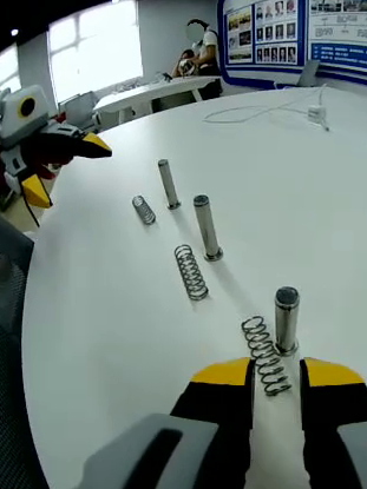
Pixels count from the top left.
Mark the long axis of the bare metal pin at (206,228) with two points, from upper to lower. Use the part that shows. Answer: (198,195) and (215,260)
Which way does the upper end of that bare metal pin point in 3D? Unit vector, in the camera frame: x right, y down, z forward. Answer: x=-0.27, y=-0.72, z=-0.64
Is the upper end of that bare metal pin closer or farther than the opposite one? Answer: Closer
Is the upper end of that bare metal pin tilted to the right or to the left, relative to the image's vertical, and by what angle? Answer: 14° left
